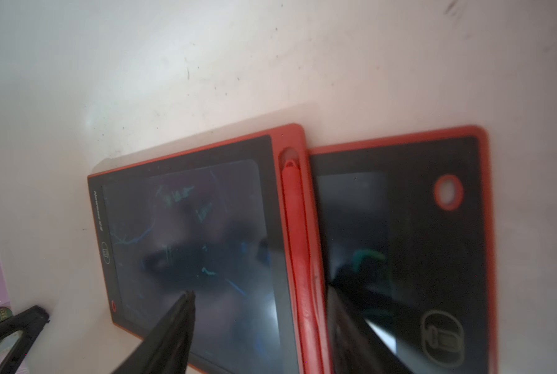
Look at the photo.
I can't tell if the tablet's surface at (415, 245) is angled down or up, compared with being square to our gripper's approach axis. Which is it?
Up.
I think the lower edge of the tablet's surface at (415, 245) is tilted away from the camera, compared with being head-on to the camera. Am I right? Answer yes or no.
Yes.
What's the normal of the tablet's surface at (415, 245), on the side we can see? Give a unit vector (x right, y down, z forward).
x=-0.41, y=0.15, z=-0.90
